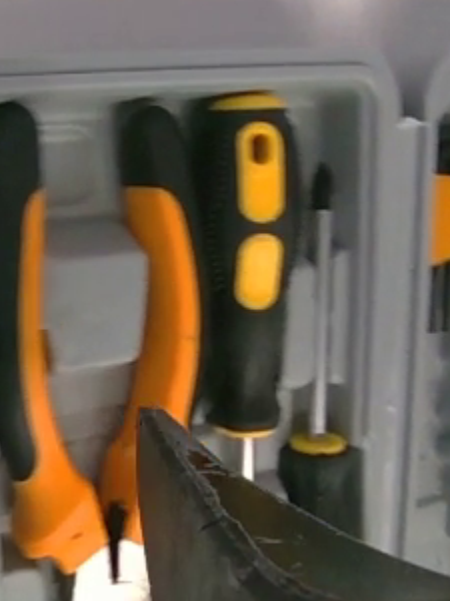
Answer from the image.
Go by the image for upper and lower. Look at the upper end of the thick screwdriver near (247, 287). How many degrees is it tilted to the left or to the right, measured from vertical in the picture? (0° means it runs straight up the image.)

right by 2 degrees

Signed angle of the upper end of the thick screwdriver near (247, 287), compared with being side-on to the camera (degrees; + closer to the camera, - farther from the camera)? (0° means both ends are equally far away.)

14

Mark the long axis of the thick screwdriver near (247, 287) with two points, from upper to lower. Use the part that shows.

(254, 92) and (239, 477)

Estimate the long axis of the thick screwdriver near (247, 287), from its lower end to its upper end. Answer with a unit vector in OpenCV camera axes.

[0.03, -0.97, -0.24]

